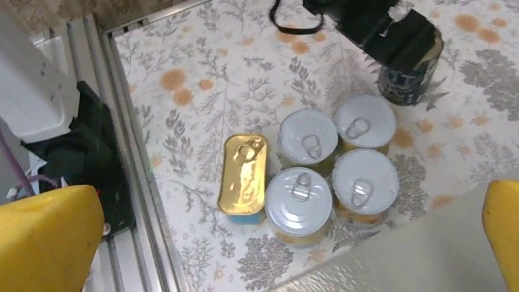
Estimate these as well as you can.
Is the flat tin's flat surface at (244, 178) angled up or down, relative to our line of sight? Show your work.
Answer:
Normal (right, down, forward): (-0.23, -0.41, -0.88)
Result: Up.
